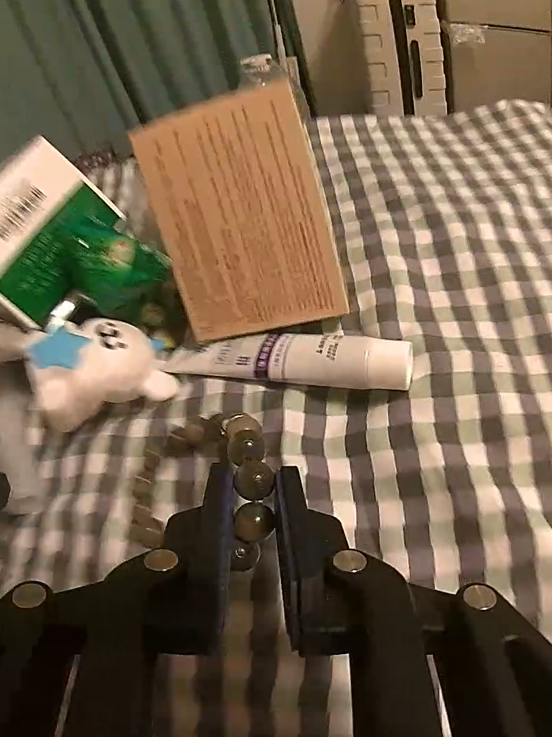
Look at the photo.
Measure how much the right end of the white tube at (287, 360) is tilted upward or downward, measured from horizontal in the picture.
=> downward by 1 degree
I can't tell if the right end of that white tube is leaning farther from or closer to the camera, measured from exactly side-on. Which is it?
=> closer to the camera
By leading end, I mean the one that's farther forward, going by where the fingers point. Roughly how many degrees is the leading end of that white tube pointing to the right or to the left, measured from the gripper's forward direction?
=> to the left by 65 degrees
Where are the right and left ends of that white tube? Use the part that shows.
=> (412, 363) and (161, 358)
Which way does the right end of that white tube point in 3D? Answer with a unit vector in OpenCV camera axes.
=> (0.92, 0.03, -0.38)
